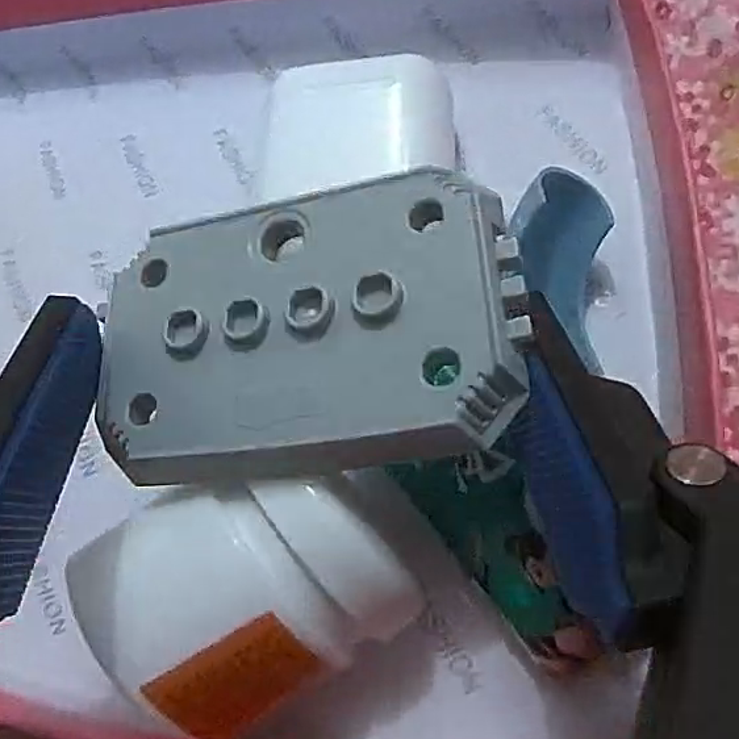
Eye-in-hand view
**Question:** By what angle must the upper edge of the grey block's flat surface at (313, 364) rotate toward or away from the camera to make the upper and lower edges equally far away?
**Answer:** Turn it 18 degrees toward the camera.

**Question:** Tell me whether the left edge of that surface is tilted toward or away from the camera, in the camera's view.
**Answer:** Away.

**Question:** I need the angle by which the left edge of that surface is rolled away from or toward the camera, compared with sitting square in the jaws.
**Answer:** 20 degrees away.

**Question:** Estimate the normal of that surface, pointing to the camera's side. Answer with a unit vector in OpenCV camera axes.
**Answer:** [-0.27, -0.29, -0.92]

